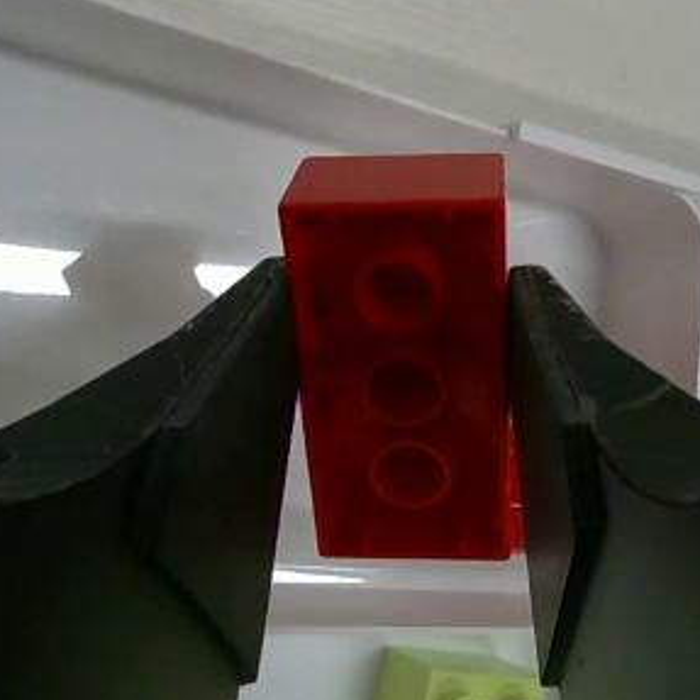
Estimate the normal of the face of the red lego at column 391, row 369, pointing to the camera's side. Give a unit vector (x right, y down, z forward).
x=-0.13, y=0.50, z=-0.85

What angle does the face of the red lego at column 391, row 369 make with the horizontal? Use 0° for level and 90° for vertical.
46 deg.

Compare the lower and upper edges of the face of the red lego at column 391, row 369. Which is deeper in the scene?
The lower edge.

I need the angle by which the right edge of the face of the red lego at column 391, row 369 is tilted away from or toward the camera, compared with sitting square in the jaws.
Toward the camera by 2 deg.

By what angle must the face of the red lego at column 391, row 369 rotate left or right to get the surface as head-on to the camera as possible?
Turn it right by 6 deg.

